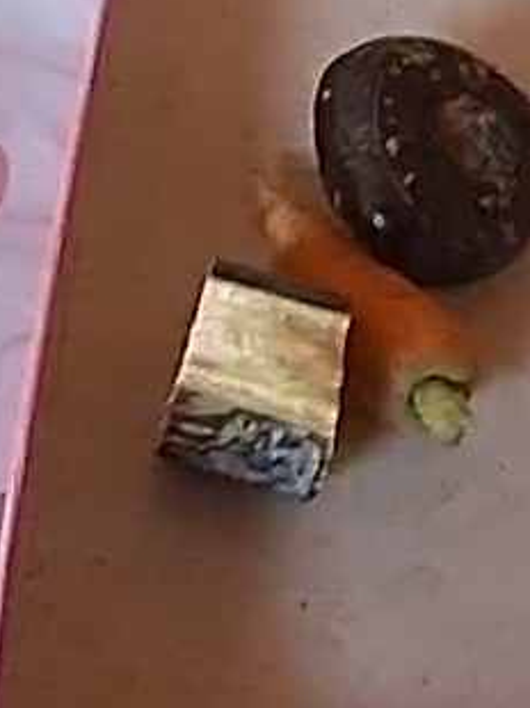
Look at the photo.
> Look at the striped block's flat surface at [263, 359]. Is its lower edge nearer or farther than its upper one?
nearer
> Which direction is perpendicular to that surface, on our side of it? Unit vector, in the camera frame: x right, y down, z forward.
[0.11, -0.35, -0.93]
